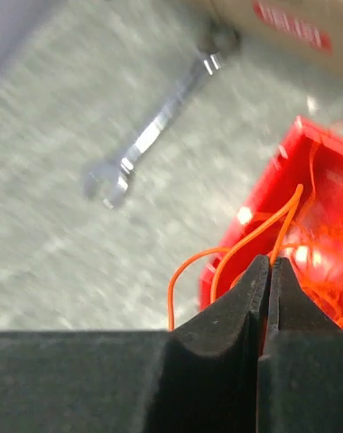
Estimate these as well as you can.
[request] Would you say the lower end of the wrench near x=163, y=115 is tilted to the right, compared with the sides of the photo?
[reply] No.
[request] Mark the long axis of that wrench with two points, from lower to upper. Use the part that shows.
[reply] x=94, y=201 and x=231, y=29
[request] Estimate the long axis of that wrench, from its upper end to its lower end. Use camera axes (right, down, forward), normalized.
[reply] x=-0.60, y=0.79, z=0.12
